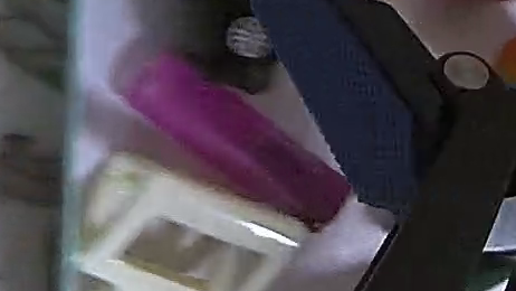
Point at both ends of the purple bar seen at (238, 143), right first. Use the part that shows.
(337, 212) and (141, 69)
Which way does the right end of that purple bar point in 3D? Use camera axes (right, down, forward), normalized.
x=0.69, y=0.54, z=0.48
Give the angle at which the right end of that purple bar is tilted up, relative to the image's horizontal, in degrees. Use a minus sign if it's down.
-36
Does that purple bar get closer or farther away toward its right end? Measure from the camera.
farther away
